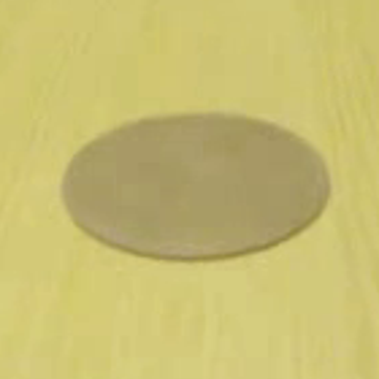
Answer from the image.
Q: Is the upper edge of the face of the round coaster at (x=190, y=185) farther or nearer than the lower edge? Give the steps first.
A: Normal (right, down, forward): [-0.02, -0.83, -0.56]
Result: farther
